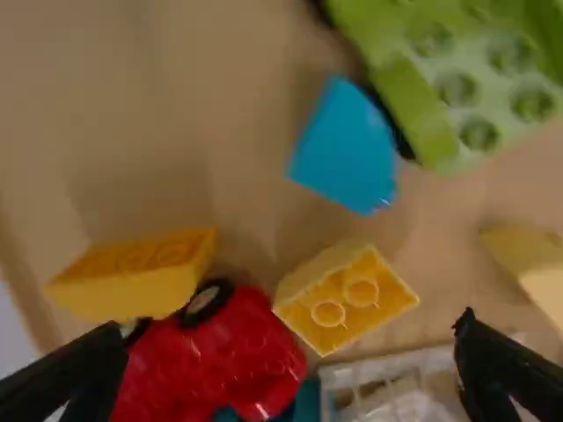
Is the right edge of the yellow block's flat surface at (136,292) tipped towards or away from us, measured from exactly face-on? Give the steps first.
Normal (right, down, forward): x=-0.13, y=0.32, z=-0.94
Result: towards

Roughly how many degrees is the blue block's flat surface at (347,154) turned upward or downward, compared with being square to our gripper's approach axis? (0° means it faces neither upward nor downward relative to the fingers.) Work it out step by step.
Normal (right, down, forward): x=-0.12, y=0.42, z=-0.90
Fingers: x=0.02, y=-0.43, z=0.90
Result: up by 1 deg

